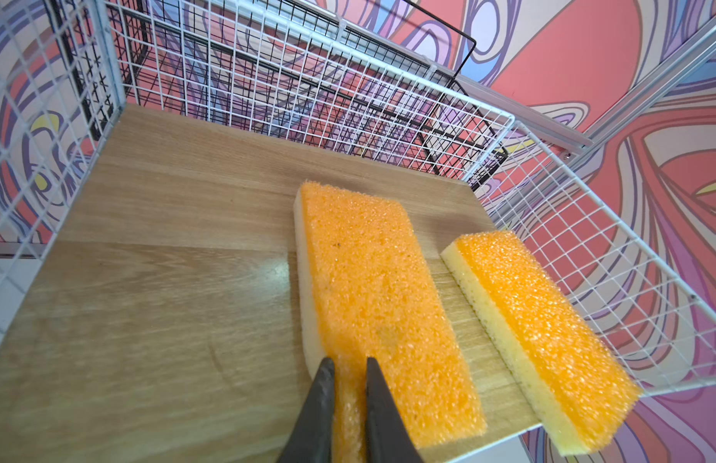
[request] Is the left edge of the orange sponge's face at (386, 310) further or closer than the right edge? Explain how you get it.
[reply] Normal (right, down, forward): x=0.46, y=-0.60, z=-0.66
Result: Closer
